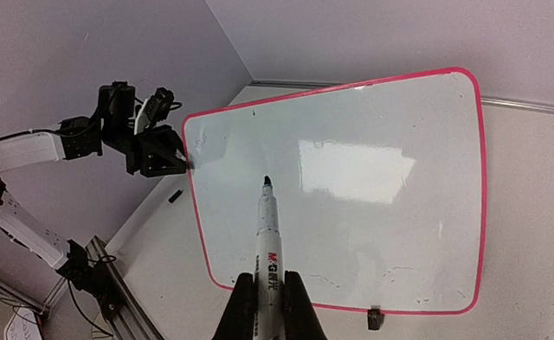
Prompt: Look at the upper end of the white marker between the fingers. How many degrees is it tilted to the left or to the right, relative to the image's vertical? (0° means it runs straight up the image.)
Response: 1° left

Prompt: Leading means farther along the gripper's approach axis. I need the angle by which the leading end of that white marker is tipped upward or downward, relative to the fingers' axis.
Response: 1° up

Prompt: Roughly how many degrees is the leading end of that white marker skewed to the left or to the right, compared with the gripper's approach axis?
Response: 1° left

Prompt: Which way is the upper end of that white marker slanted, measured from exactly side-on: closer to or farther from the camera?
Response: farther

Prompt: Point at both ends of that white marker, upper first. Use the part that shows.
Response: (267, 176) and (270, 339)

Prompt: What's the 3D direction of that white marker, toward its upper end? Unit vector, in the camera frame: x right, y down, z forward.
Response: x=-0.03, y=-0.56, z=0.83

